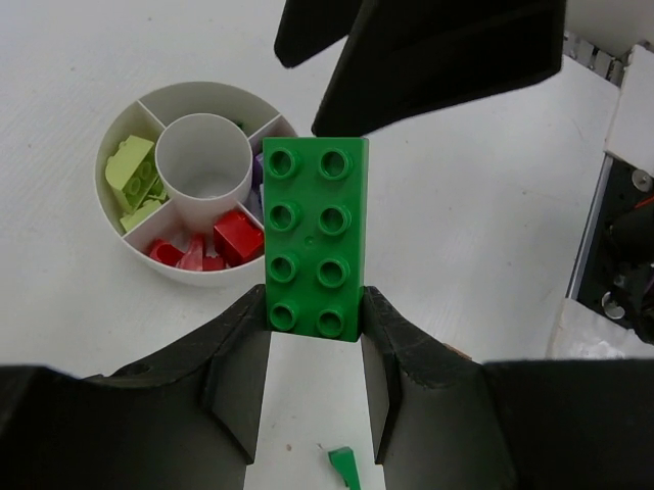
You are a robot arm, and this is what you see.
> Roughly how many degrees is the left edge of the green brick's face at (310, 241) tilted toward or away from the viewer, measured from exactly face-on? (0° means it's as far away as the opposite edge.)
Away by 13 degrees
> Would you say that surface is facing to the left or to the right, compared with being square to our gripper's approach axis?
Left
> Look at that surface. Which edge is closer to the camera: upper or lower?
Upper
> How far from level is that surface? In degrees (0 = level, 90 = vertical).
32 degrees
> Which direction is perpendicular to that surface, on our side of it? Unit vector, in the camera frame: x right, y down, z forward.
(-0.18, 0.15, -0.97)
